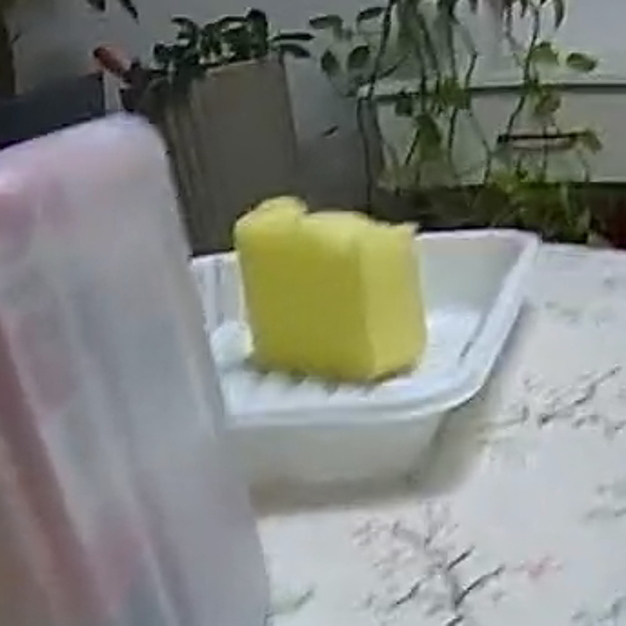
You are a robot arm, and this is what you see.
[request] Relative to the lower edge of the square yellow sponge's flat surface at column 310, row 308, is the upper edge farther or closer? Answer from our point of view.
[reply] closer
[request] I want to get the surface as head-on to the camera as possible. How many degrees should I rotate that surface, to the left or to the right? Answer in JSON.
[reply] {"turn": "right", "degrees": 44}
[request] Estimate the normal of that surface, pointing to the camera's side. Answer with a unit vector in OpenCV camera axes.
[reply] [-0.68, 0.22, -0.70]
